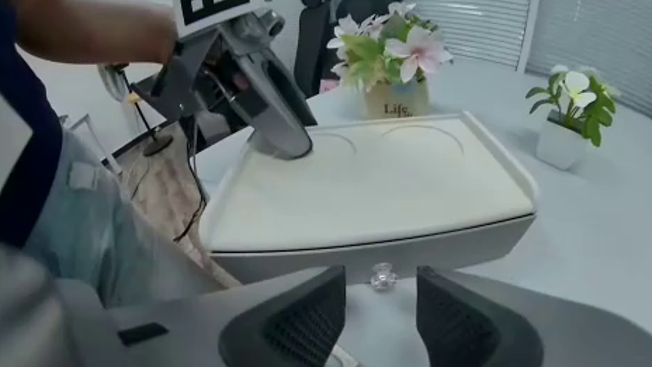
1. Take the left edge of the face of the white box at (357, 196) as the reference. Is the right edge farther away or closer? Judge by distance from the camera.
closer
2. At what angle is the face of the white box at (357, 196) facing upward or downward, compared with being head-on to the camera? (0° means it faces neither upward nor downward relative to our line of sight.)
up by 42°
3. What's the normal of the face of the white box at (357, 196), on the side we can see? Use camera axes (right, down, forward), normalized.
(-0.20, -0.71, -0.67)
